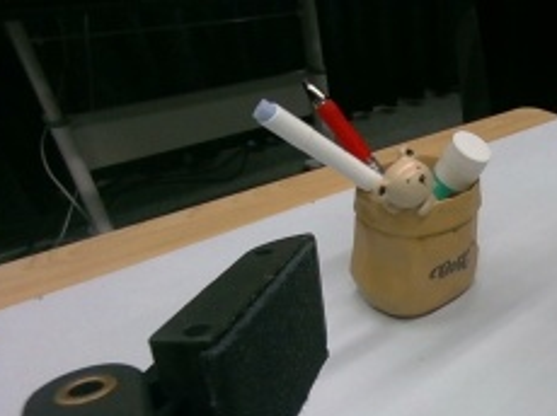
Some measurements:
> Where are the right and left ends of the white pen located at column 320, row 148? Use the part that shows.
column 379, row 185 and column 256, row 107
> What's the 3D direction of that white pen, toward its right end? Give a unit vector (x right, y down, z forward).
(0.86, 0.49, 0.15)
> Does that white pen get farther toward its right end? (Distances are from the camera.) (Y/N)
Y
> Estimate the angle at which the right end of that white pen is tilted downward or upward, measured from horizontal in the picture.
33 degrees downward
